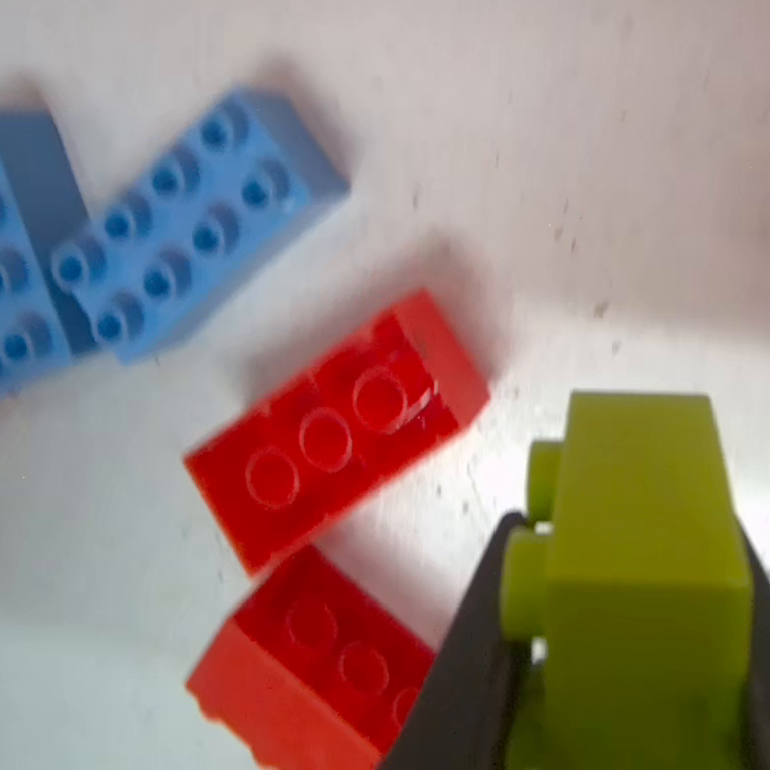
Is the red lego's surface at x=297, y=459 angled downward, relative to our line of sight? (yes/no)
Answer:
Yes.
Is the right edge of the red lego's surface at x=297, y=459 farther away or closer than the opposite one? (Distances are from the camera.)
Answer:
Closer.
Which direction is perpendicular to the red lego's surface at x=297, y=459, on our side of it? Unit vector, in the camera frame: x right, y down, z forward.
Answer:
x=-0.40, y=0.27, z=-0.88
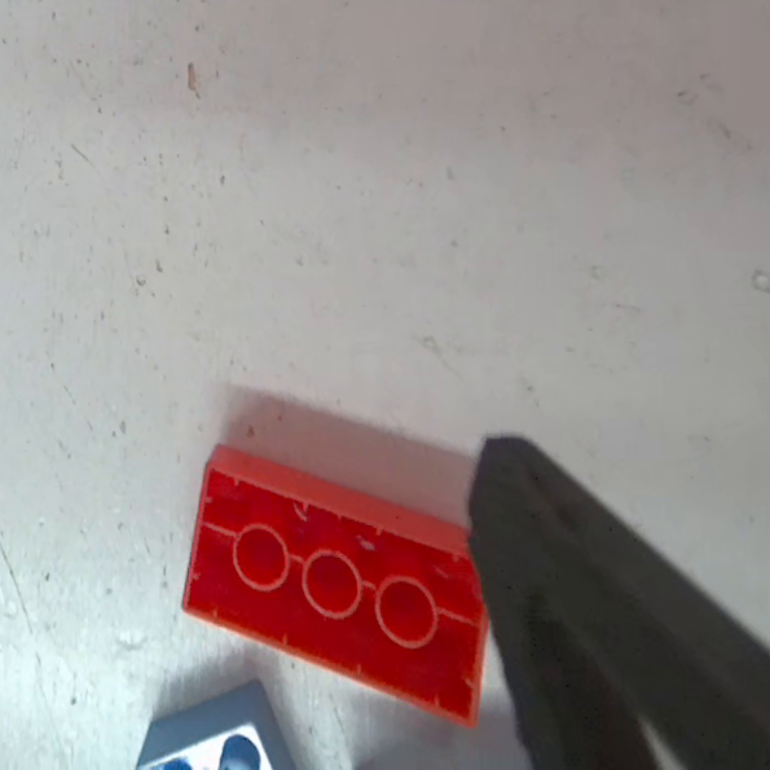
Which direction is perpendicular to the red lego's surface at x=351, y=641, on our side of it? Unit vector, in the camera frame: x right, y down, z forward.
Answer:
x=0.06, y=0.08, z=-1.00
